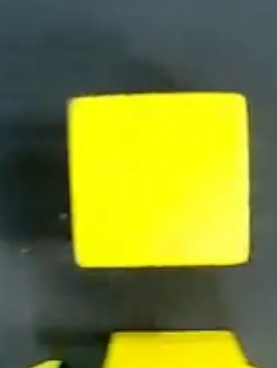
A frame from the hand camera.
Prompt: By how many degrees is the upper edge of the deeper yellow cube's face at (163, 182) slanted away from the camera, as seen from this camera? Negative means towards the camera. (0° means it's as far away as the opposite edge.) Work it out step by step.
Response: Normal (right, down, forward): (-0.03, 0.01, -1.00)
Result: -1

